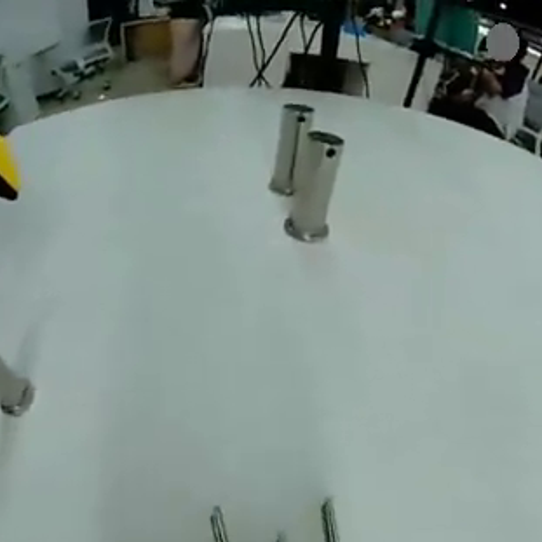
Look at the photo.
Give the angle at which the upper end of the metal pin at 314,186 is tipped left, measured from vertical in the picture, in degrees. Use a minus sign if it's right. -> -10
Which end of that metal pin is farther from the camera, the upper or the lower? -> Lower.
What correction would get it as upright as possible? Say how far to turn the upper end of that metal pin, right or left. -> Turn it right by 1°.
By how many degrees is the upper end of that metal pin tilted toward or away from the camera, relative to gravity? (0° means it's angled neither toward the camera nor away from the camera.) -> Away by 2°.
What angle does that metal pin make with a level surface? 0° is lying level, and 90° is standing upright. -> 88°.
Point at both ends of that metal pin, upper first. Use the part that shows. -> 323,131 and 304,241
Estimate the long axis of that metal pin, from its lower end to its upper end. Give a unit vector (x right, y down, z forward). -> x=0.08, y=-0.75, z=-0.65
